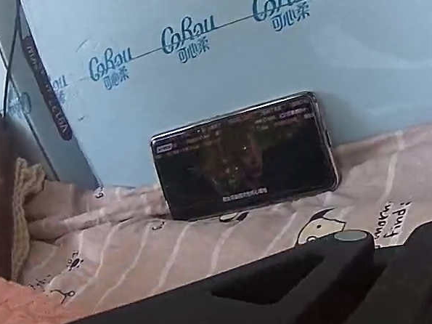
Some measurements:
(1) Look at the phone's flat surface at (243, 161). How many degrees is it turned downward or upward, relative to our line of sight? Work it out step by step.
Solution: Normal (right, down, forward): x=-0.51, y=0.10, z=-0.85
Result: Down by 7°.
